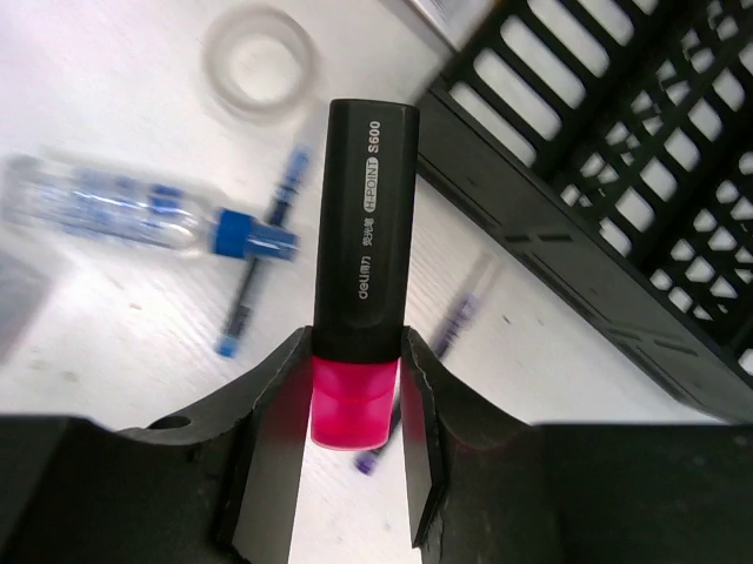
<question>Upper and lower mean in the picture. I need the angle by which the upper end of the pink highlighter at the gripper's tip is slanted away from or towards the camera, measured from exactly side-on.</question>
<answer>Towards by 17°</answer>
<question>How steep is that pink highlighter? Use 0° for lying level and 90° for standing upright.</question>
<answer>11°</answer>
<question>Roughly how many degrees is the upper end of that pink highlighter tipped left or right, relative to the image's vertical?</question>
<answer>Right by 5°</answer>
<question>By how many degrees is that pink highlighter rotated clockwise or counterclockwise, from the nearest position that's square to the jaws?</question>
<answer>Clockwise by 6°</answer>
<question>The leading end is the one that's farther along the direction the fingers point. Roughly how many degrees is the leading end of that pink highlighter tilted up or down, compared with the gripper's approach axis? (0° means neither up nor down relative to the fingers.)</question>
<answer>Up by 55°</answer>
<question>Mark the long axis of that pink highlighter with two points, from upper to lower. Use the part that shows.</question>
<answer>(378, 101) and (348, 449)</answer>
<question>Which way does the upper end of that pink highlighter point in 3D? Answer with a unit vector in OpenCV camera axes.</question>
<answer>x=0.09, y=-0.96, z=-0.26</answer>
